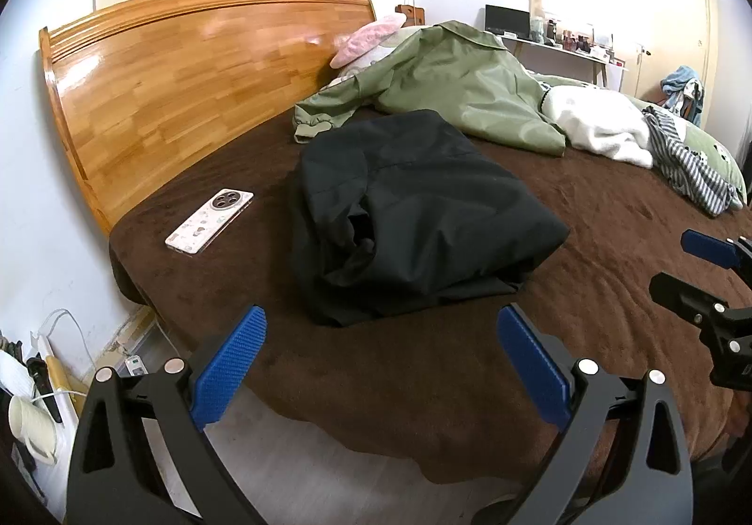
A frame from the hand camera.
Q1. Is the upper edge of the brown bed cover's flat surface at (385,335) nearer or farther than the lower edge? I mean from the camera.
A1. Farther

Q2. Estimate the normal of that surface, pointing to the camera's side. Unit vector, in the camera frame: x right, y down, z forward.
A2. [-0.01, -0.69, -0.72]

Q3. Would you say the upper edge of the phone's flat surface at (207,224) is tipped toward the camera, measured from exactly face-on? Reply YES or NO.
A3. NO

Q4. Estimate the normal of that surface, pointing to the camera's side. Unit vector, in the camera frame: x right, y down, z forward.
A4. [0.02, -0.70, -0.71]

